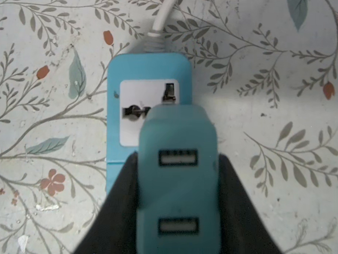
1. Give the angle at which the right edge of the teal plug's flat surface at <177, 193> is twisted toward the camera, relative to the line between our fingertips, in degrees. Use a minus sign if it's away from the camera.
-1
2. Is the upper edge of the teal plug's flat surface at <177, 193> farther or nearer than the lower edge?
nearer
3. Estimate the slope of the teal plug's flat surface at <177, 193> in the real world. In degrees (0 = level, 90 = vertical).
2°
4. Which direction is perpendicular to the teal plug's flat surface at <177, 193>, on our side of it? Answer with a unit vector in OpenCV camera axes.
(-0.02, 0.25, -0.97)
